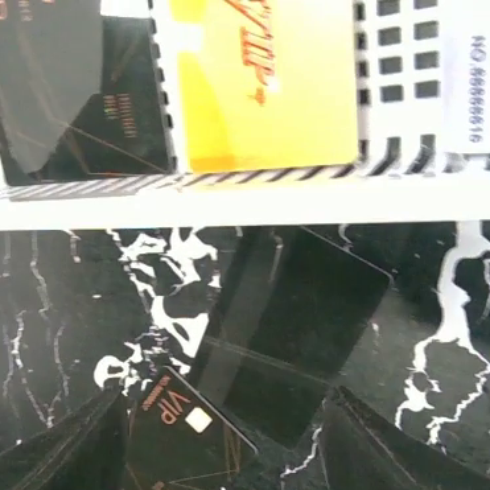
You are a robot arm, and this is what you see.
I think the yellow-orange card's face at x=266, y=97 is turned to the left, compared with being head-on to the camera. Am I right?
yes
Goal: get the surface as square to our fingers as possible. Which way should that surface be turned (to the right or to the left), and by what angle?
turn it 32° right
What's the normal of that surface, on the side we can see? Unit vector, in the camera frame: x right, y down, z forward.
[-0.45, 0.22, -0.86]
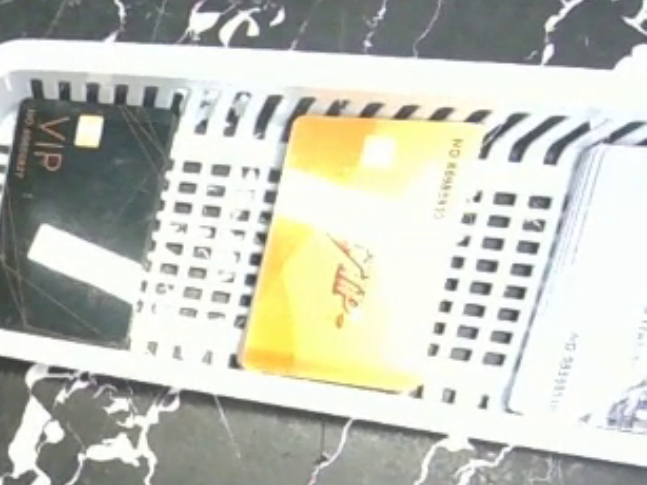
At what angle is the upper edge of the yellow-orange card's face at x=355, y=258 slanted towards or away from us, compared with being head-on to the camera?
5° away
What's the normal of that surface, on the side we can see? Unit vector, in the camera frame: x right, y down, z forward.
[0.17, -0.10, -0.98]
